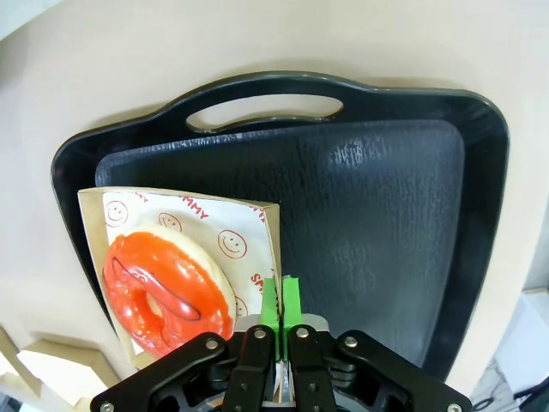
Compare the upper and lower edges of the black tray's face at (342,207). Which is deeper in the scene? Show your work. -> Normal (right, down, forward): [-0.04, 0.39, -0.92]
Result: The lower edge.
